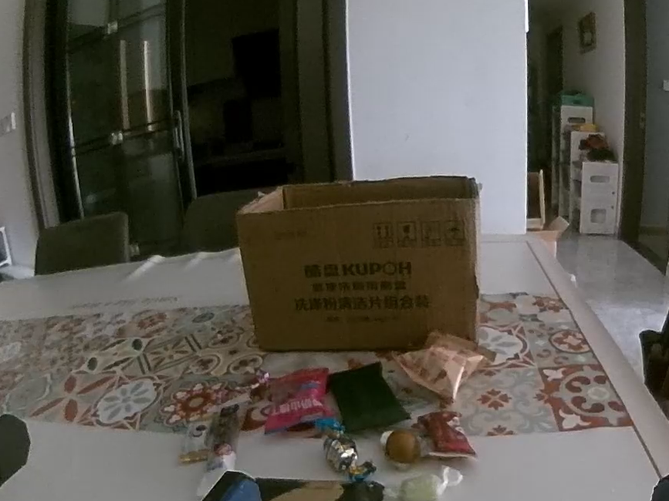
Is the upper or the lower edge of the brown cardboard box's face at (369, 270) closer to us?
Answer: The upper edge
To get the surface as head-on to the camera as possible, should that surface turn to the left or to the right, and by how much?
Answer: Turn it 10 degrees to the right
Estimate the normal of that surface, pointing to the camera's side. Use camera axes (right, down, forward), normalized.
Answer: x=-0.23, y=0.31, z=-0.92
